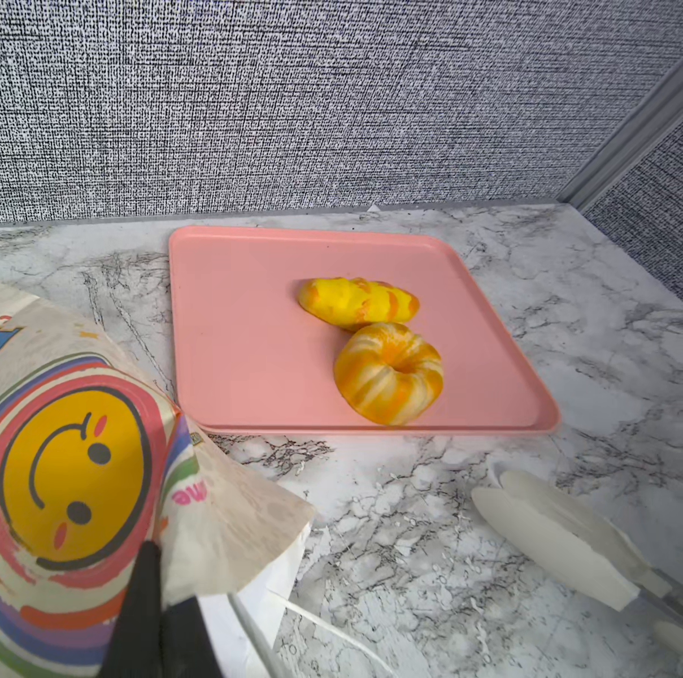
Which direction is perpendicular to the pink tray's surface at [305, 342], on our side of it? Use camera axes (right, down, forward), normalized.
[0.44, -0.60, -0.67]

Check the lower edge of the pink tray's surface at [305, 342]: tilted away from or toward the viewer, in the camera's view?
Toward

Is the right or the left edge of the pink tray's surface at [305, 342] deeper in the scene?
Right

